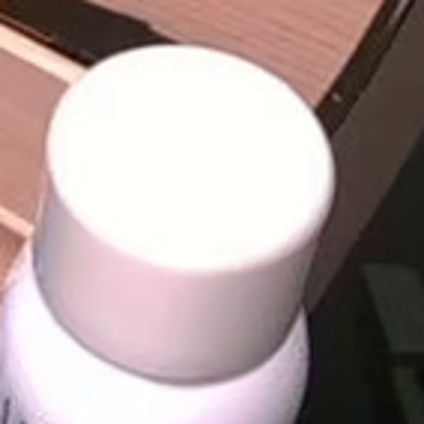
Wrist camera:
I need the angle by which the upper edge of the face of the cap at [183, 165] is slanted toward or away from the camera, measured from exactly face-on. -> away by 35 degrees
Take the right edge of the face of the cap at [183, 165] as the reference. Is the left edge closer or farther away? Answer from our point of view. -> closer
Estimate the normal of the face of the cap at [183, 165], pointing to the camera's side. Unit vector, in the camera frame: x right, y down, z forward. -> (0.14, -0.54, -0.83)
